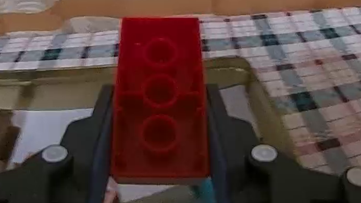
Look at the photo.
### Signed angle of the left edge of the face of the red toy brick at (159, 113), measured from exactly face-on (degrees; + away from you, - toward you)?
-1

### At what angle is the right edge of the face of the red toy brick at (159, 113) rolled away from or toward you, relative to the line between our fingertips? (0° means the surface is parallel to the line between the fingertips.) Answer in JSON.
{"direction": "none", "degrees": 0}

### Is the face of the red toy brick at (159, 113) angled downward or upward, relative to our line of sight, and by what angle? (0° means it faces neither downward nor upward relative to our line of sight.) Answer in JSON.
{"direction": "up", "degrees": 17}

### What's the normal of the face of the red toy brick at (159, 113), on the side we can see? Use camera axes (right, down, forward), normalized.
[0.07, -0.33, -0.94]

